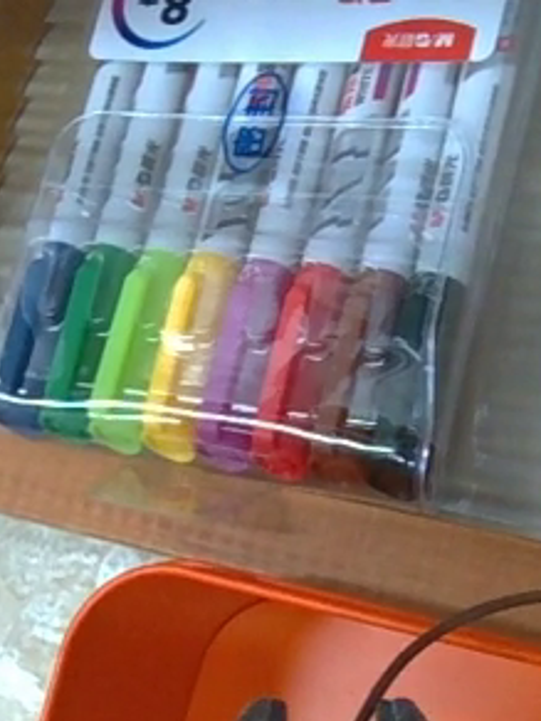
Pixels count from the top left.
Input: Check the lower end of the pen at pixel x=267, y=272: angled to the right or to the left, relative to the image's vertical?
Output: Left
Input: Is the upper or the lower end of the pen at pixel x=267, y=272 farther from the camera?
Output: Upper
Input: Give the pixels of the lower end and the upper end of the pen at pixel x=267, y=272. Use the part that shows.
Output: x=207, y=464 and x=332, y=62
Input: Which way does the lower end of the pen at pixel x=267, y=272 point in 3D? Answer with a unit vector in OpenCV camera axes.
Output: (-0.29, 0.92, -0.28)
